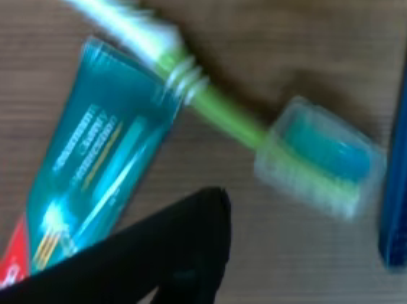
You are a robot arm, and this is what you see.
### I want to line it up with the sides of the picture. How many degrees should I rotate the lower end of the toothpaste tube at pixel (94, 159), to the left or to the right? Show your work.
Ends: lower (32, 287); upper (144, 53)
Result: Turn it to the right by 25 degrees.

